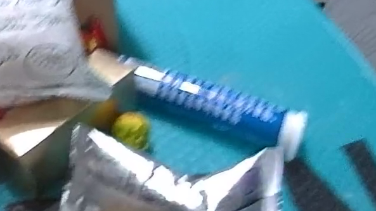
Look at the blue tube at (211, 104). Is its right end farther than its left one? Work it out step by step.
Ends: right (301, 142); left (118, 70)
Axis, left to right (right, down, forward): x=0.92, y=0.34, z=-0.20
Result: no
